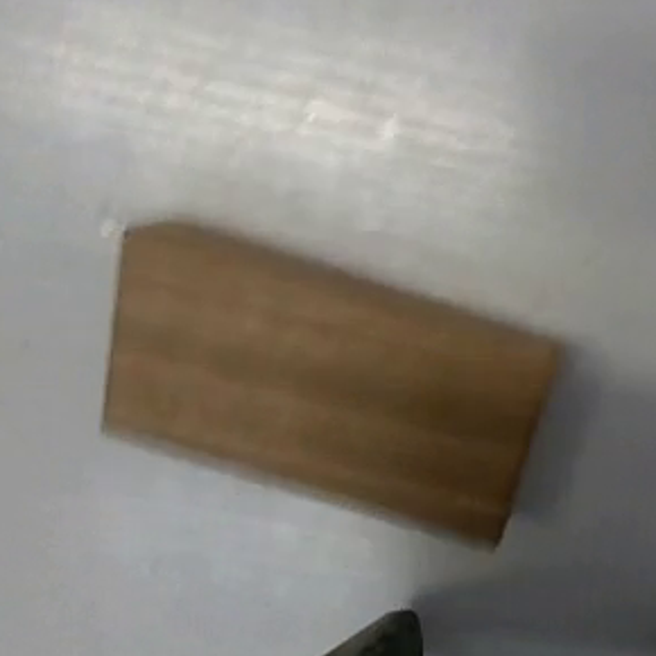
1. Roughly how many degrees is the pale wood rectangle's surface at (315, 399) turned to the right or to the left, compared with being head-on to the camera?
18 degrees left
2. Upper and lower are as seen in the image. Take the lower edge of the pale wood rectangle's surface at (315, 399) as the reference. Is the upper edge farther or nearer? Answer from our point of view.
nearer
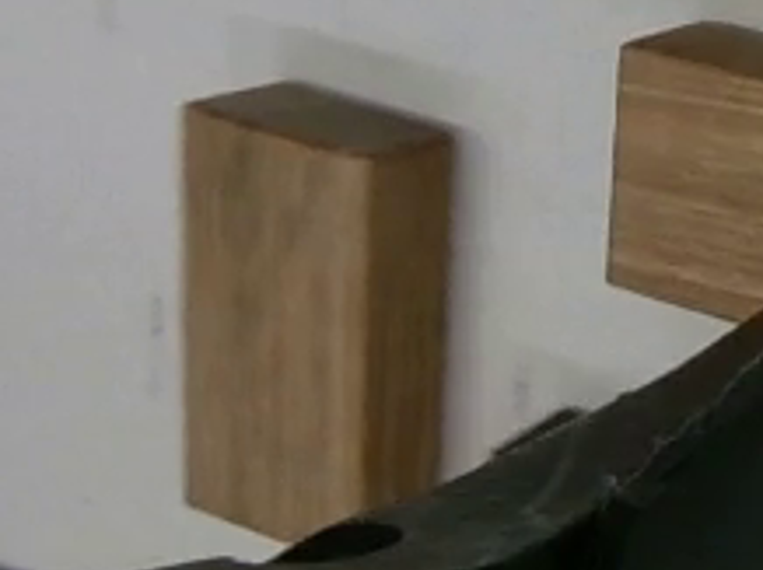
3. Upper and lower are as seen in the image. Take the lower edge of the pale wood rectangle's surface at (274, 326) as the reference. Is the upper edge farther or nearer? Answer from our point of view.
nearer
